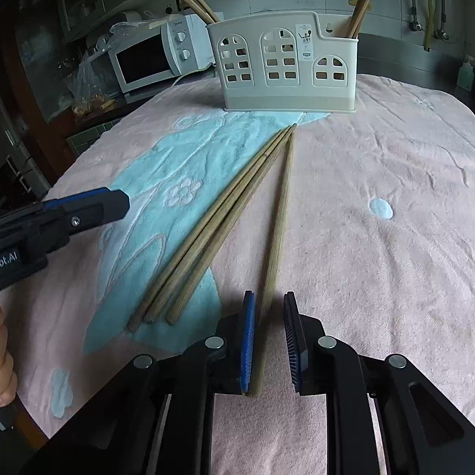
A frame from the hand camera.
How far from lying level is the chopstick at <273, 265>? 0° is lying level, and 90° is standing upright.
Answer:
1°.
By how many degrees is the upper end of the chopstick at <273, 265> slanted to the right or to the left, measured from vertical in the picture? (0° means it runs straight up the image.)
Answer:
To the right by 9°.
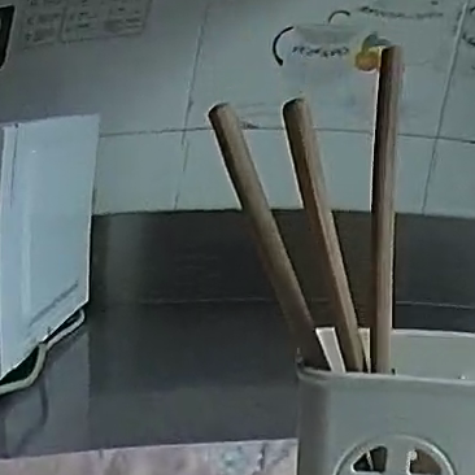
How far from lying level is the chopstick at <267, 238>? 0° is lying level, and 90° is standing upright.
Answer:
64°.
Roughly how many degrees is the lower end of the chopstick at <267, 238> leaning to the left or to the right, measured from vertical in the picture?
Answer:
To the right by 21°.
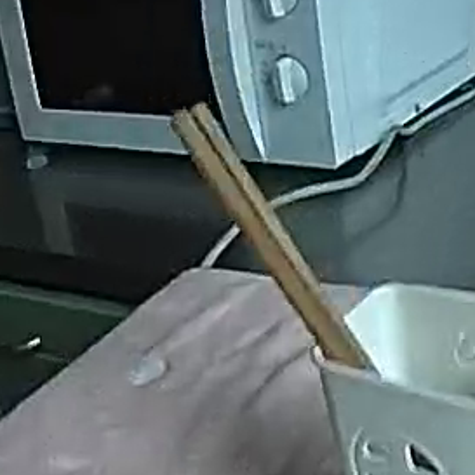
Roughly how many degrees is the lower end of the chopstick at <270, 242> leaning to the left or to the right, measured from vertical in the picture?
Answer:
To the right by 33°.
